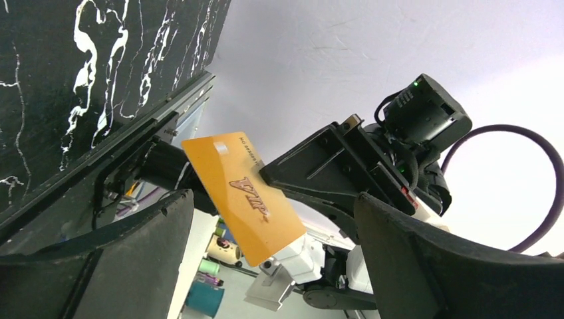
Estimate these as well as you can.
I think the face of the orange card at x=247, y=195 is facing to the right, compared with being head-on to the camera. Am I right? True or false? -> true
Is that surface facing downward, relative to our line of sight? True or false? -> false
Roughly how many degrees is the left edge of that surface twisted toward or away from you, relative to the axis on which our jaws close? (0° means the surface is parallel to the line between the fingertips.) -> toward by 34 degrees
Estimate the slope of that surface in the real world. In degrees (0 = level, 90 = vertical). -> 78 degrees
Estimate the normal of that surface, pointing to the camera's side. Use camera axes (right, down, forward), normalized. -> x=0.57, y=-0.56, z=-0.60
